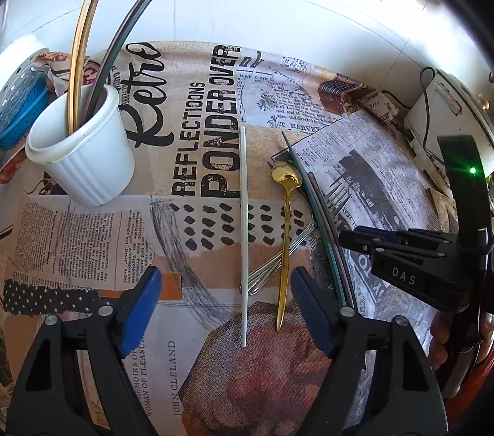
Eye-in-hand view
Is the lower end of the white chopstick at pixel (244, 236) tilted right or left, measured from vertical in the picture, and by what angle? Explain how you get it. Ends: lower (243, 347); upper (242, 125)
Result: 0 deg
